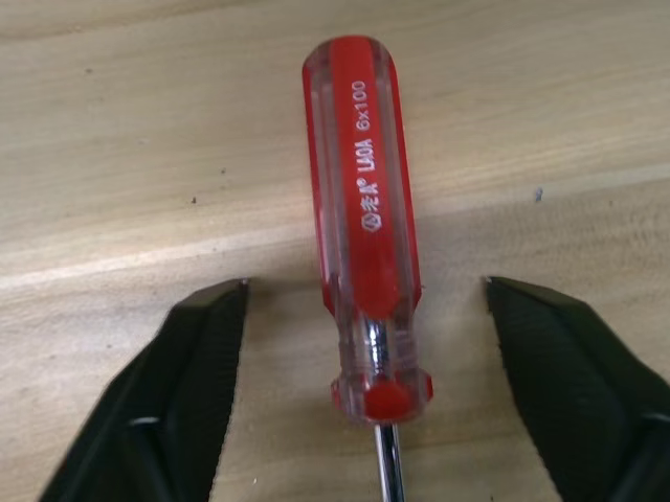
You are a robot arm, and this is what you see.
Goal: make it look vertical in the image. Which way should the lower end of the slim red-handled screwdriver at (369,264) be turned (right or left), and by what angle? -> turn it 6° left
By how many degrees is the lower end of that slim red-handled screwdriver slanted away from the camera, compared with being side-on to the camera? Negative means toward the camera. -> -4
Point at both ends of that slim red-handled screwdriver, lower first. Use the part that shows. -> (393,501) and (344,36)
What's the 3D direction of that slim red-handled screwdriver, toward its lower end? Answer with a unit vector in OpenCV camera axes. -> (0.10, 0.99, -0.10)
